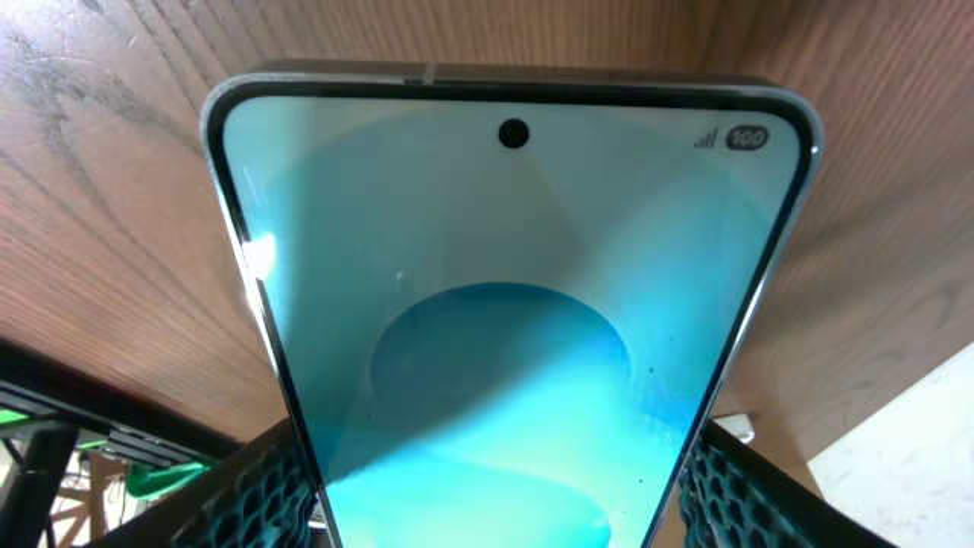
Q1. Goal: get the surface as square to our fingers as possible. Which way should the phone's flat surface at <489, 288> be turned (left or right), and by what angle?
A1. turn it 1 deg right

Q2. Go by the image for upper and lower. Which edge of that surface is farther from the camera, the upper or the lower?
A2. lower

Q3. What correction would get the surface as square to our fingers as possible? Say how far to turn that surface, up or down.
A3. turn it 7 deg up

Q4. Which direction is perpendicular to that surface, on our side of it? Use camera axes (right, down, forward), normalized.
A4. [-0.03, 0.54, -0.84]

